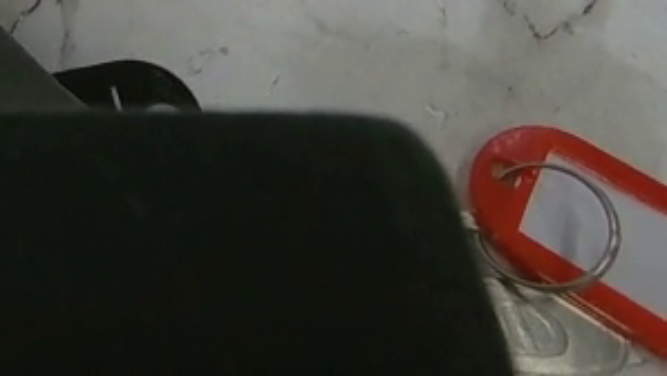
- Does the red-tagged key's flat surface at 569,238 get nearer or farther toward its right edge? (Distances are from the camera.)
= farther
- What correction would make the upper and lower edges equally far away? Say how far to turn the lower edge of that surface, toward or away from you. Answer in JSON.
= {"turn": "away", "degrees": 22}
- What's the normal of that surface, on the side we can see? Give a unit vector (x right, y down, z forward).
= (0.29, -0.35, -0.89)
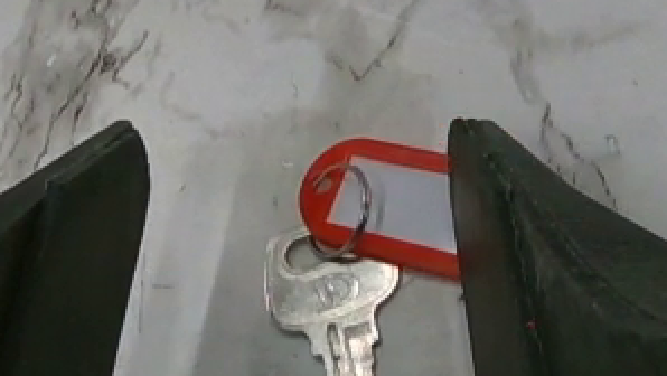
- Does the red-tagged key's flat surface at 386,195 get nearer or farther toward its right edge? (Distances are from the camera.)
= nearer
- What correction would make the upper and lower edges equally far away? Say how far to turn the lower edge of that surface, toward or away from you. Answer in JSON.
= {"turn": "away", "degrees": 27}
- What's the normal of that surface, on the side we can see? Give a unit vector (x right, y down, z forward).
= (-0.26, -0.46, -0.85)
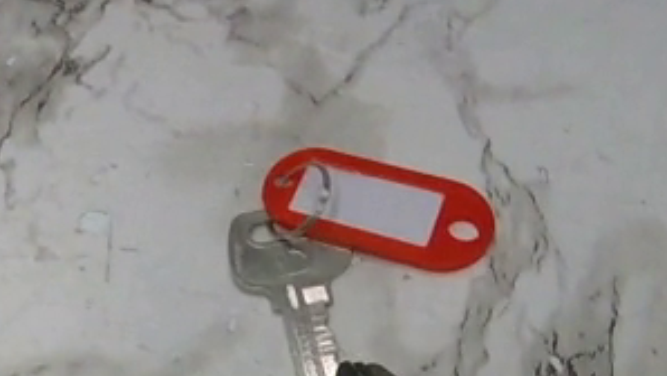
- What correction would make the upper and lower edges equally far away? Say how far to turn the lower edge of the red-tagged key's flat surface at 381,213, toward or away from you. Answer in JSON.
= {"turn": "away", "degrees": 35}
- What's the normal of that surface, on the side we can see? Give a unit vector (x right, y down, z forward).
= (-0.05, -0.59, -0.80)
